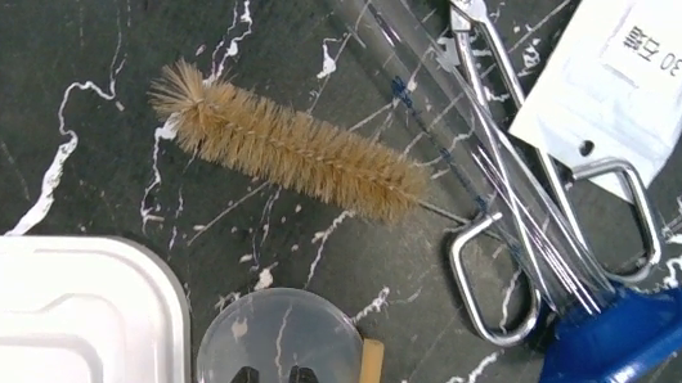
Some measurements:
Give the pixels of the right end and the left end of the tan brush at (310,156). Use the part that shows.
(466,215) and (147,95)
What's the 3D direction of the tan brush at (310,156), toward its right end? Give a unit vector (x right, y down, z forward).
(0.93, 0.35, 0.10)
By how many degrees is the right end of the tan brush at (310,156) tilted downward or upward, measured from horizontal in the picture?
down by 21 degrees
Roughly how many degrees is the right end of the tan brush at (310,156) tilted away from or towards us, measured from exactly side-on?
away by 2 degrees
